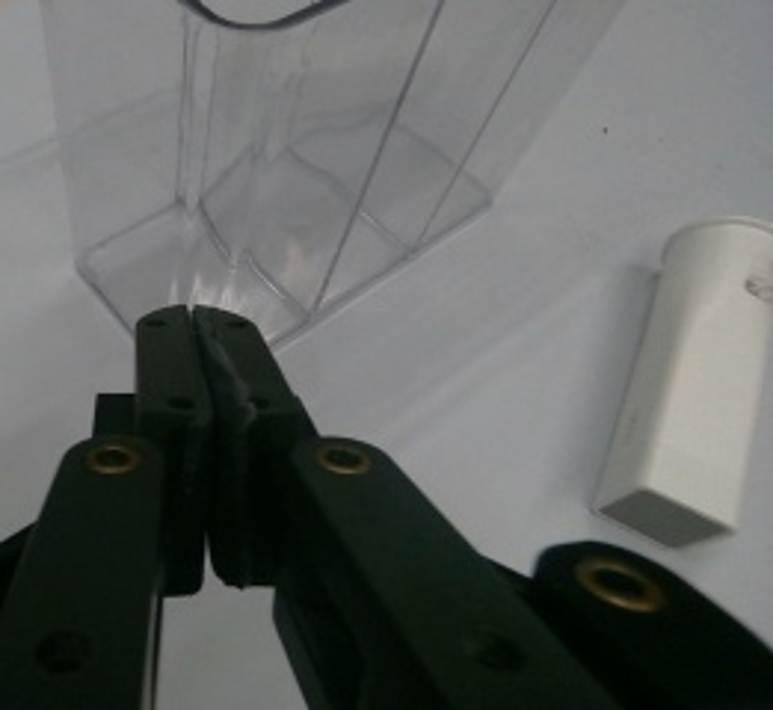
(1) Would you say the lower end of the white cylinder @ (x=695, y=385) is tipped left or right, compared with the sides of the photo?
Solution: Left
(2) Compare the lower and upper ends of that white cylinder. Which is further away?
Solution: The upper end
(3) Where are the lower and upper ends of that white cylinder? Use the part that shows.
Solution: (x=660, y=542) and (x=733, y=220)
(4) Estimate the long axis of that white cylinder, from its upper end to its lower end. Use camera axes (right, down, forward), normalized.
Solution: [-0.34, 0.76, -0.56]
